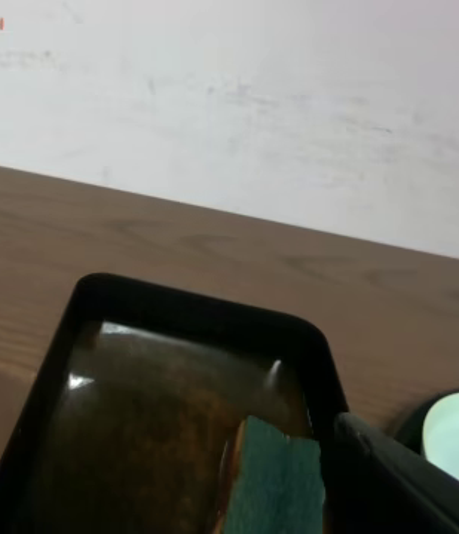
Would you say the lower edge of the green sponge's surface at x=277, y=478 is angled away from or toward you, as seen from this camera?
Toward me
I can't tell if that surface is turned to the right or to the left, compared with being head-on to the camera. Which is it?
To the right
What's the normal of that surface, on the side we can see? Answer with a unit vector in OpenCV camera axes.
(0.32, -0.78, -0.54)
